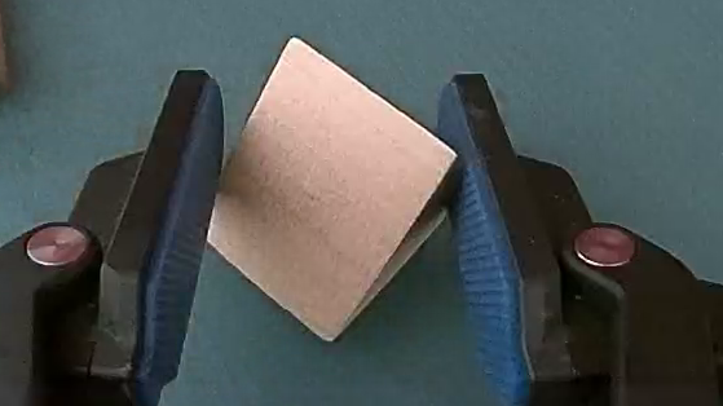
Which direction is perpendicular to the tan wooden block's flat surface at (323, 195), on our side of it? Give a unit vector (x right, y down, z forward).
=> x=-0.50, y=0.15, z=-0.85
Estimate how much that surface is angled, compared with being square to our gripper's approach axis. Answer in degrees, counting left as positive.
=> 37
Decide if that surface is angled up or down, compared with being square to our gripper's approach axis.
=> Up.
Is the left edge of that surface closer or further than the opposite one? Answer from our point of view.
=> Further.
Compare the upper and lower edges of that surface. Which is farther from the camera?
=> The lower edge.
